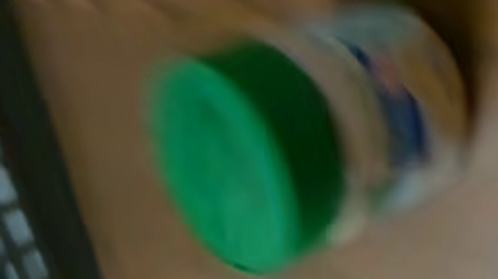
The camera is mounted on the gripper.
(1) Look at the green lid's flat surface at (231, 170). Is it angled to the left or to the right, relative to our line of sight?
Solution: to the left
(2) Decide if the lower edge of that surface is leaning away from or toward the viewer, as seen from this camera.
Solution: away from the viewer
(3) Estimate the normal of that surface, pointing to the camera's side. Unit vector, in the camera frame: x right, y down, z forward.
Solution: [-0.77, 0.32, -0.55]
